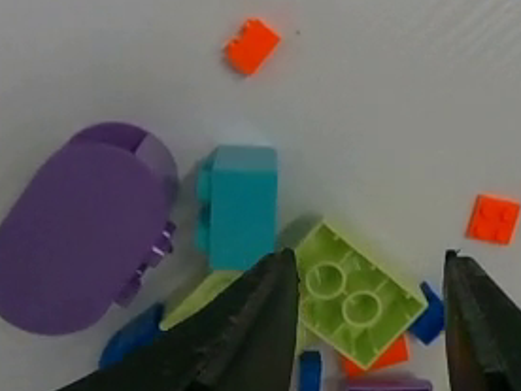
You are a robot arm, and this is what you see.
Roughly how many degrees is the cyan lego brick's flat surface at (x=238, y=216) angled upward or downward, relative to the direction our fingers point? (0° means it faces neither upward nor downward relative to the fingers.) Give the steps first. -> Normal (right, down, forward): [0.00, 0.28, -0.96]
Fingers: [0.11, -0.78, 0.62]
Result: Up by 34 degrees.
